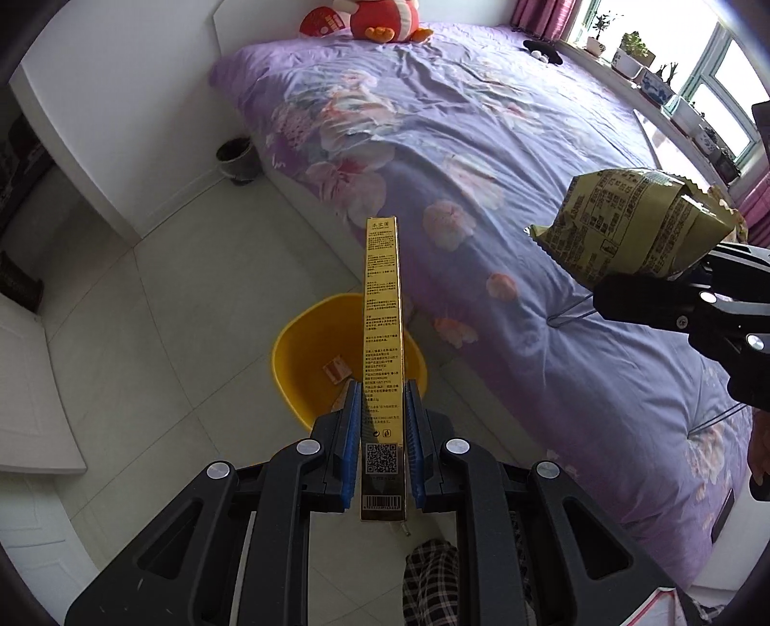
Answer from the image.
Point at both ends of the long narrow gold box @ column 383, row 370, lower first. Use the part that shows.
column 386, row 522 and column 381, row 216

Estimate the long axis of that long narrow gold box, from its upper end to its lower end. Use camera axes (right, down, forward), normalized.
(0.02, 0.85, -0.53)

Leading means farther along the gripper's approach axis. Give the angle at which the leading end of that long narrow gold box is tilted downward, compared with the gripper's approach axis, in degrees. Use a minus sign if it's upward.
-44

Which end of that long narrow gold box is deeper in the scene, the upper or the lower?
upper

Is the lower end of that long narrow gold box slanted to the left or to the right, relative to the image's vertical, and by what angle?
1 degree right

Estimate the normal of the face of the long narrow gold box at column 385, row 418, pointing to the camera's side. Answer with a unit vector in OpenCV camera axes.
(-0.16, -0.53, -0.84)

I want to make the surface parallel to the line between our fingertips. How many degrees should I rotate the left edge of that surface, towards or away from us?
turn it 10 degrees towards us

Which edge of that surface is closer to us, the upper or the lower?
lower

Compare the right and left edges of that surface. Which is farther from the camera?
left

